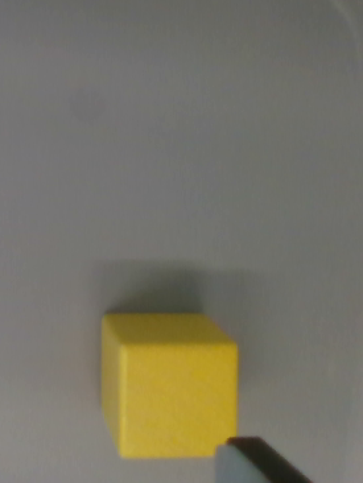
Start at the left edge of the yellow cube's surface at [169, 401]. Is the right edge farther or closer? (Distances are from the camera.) farther
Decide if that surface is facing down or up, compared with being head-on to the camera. down
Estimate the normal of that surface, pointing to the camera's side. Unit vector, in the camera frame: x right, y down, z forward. [0.26, 0.15, -0.95]
